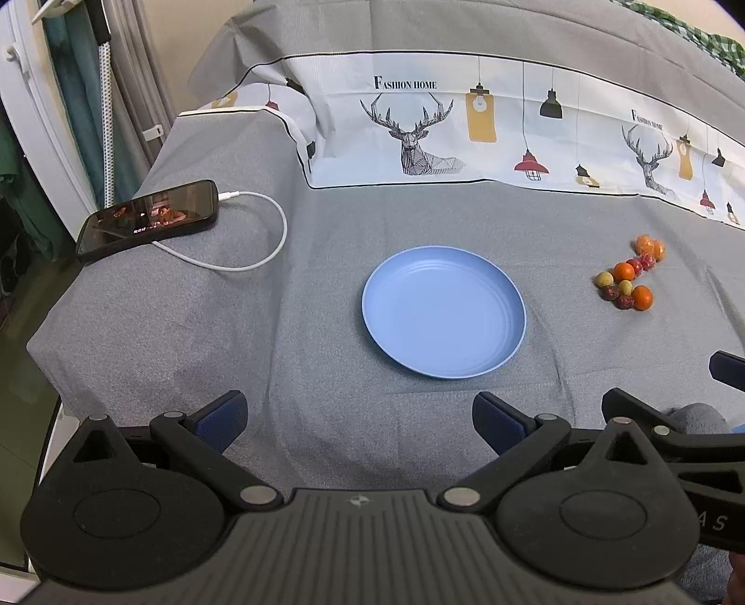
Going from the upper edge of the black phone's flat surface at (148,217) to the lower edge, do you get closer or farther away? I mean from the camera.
closer
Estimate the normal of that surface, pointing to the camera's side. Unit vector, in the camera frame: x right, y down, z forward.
[0.12, -0.60, -0.79]
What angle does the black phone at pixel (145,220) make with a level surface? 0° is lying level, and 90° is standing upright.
8 degrees
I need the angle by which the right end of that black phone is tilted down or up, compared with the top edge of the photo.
17 degrees up
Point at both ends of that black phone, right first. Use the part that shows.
(219,199) and (73,245)
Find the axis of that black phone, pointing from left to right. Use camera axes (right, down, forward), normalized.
[0.92, -0.24, 0.32]
